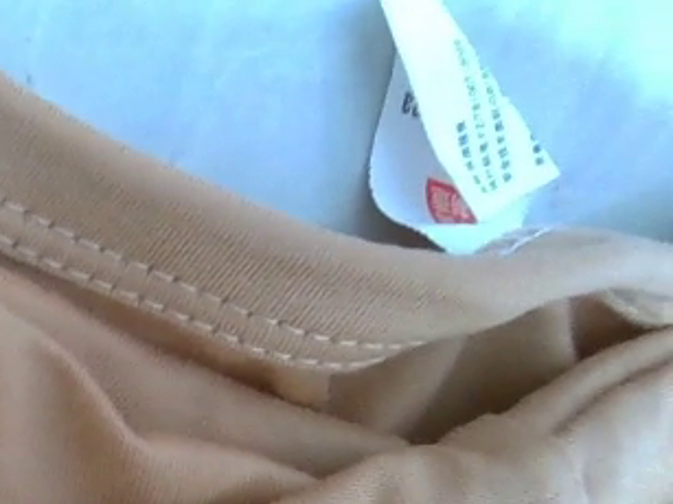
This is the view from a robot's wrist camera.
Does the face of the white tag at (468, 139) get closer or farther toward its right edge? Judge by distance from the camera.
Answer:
farther
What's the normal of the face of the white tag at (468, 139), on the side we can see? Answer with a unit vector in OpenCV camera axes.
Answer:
(0.67, 0.04, -0.74)
